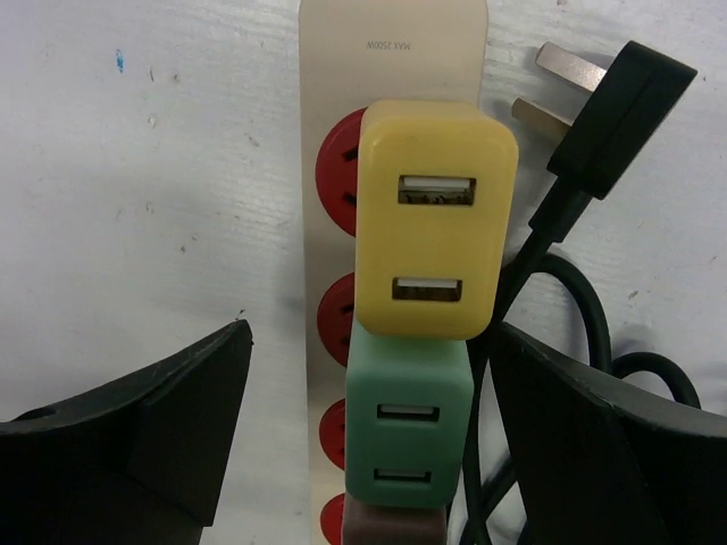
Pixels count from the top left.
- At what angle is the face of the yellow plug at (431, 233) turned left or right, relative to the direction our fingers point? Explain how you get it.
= Normal (right, down, forward): [-0.07, 0.43, -0.90]
Fingers: [0.01, -0.76, 0.65]
Result: Left by 3 deg
